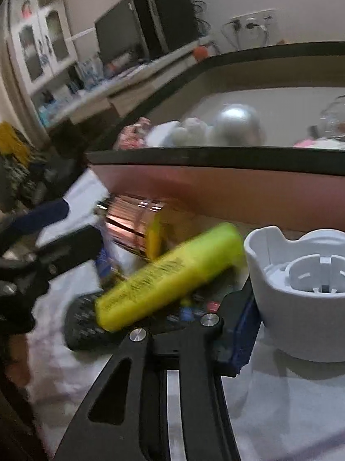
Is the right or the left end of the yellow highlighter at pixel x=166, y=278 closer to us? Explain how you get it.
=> Ends: right x=240, y=236; left x=96, y=321
Axis, left to right (right, down, forward): [0.85, -0.48, -0.20]
Result: Right.
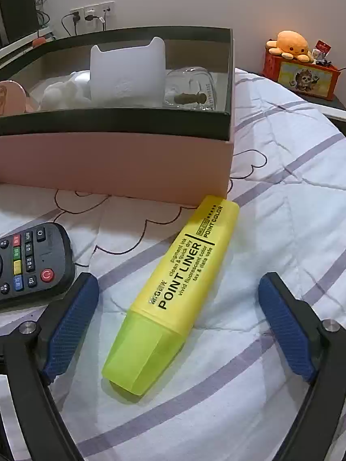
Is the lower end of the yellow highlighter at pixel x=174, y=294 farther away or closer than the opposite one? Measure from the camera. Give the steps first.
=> Ends: lower x=122, y=388; upper x=222, y=197
Axis, upper to lower (right, down, forward): [-0.44, 0.75, -0.48]
Result: Closer.
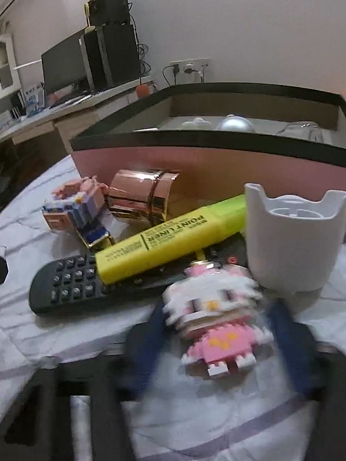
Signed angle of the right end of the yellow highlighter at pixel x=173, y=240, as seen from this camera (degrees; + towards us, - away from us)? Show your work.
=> Ends: right x=249, y=208; left x=98, y=273
Axis, left to right (right, down, forward): [0.91, -0.38, 0.15]
Result: -9
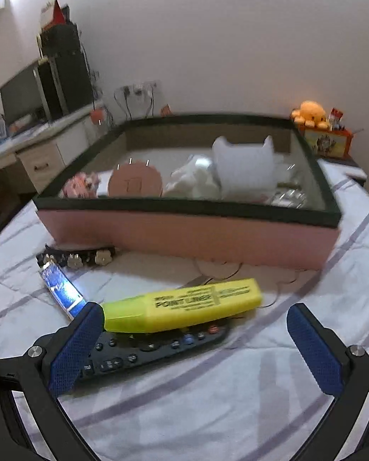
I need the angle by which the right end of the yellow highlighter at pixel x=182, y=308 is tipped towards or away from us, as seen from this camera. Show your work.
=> Ends: right x=260, y=290; left x=103, y=320
Axis, left to right (right, down, forward): [0.98, -0.16, 0.13]
Result: Away by 4°.
